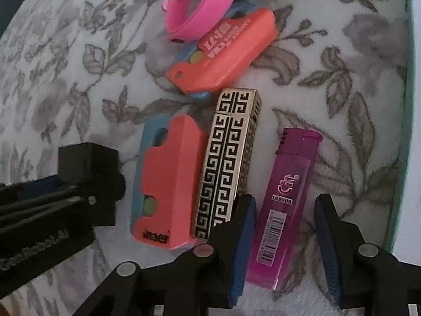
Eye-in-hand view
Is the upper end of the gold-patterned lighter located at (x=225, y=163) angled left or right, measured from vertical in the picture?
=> Right
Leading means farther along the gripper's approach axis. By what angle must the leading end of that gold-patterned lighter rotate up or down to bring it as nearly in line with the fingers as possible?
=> Turn it 59° down
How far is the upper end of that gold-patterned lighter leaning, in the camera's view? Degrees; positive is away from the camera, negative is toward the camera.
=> 7
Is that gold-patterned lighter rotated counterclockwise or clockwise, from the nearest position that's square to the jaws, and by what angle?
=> 13° clockwise
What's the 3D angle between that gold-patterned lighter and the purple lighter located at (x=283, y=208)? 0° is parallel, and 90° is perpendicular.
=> 4°
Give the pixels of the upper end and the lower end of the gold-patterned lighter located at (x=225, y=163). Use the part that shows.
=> (x=245, y=86) and (x=208, y=241)
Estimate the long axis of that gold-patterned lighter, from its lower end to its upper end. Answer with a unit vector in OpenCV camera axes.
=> [0.25, -0.96, 0.12]
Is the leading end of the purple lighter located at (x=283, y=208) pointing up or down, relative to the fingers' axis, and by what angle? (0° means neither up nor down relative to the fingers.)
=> 58° up
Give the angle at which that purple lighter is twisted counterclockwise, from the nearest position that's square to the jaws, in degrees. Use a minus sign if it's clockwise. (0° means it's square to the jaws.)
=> -18
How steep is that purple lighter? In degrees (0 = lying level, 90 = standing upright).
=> 2°
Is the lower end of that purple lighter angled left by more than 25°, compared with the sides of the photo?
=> No
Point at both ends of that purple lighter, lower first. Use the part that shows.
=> (x=260, y=287) and (x=304, y=128)
